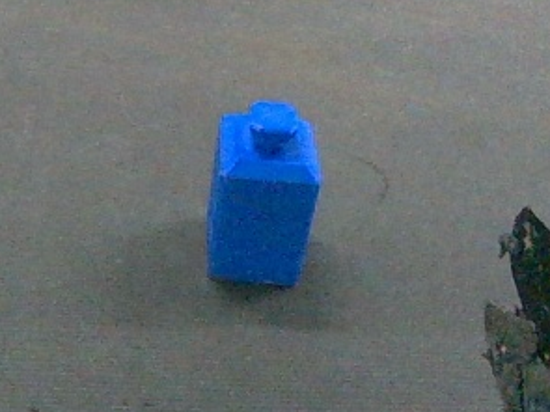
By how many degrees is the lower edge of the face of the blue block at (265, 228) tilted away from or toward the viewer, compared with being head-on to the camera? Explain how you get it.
Normal (right, down, forward): (0.06, 0.68, -0.73)
Result: 45° away
